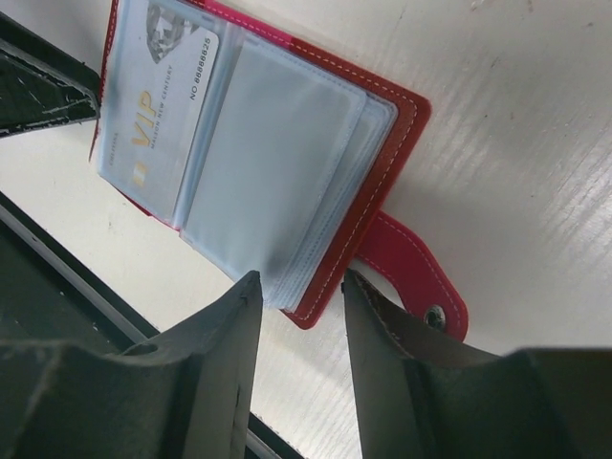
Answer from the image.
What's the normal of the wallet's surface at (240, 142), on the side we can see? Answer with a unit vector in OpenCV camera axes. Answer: (-0.47, 0.19, -0.86)
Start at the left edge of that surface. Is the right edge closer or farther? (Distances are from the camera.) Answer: closer
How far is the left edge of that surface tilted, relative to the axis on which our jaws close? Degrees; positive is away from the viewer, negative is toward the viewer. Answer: 28
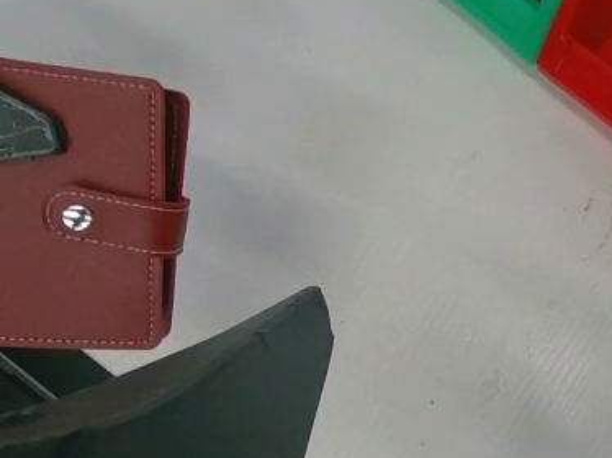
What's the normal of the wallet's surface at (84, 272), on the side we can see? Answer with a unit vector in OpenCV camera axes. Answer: (-0.12, 0.21, -0.97)
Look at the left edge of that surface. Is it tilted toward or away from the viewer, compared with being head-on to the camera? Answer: away
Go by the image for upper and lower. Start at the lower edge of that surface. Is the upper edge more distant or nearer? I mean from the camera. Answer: nearer
